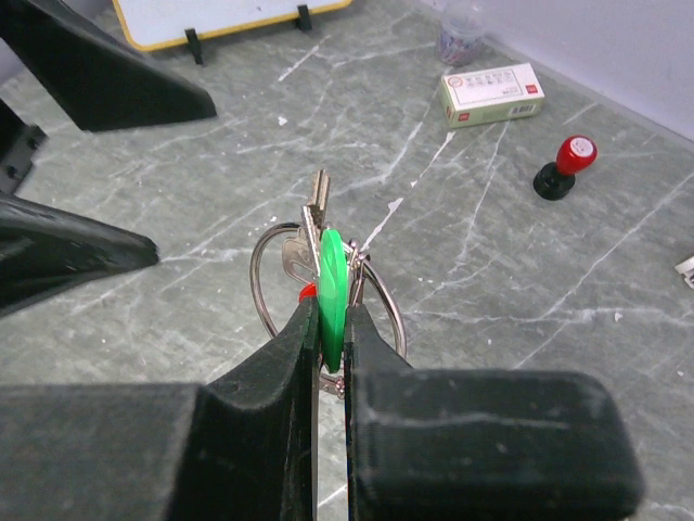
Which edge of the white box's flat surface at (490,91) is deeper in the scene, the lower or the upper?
the upper edge

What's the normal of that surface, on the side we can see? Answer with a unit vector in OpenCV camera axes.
x=-0.04, y=-0.35, z=-0.94

